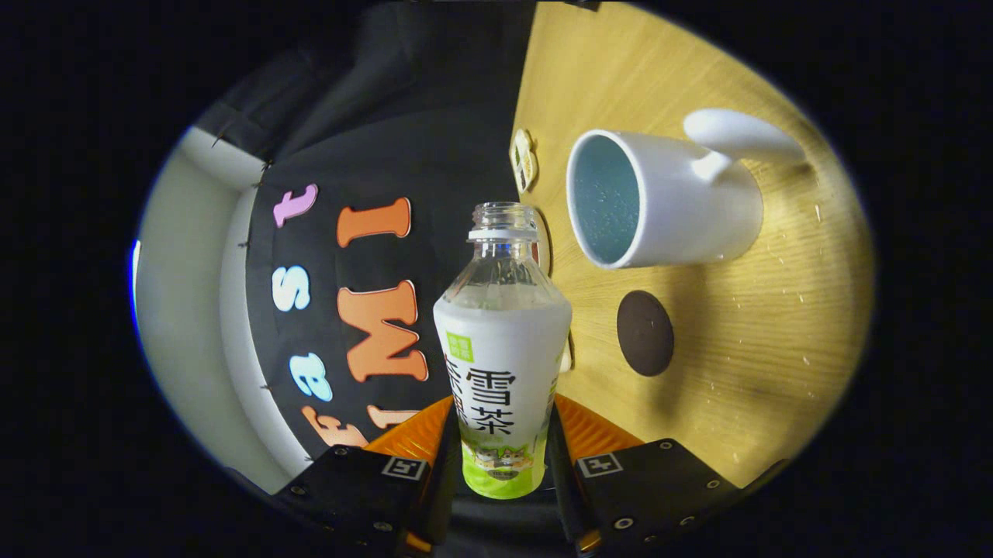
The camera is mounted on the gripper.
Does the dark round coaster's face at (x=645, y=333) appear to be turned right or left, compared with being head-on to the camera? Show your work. Normal (right, down, forward): x=-0.99, y=0.12, z=-0.10
Result: left
